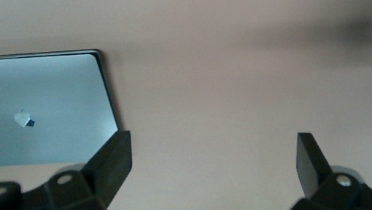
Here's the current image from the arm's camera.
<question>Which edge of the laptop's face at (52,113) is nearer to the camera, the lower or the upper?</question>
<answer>upper</answer>
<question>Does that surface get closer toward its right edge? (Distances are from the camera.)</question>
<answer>yes</answer>
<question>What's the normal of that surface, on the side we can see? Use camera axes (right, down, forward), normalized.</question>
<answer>[-0.16, 0.56, -0.81]</answer>
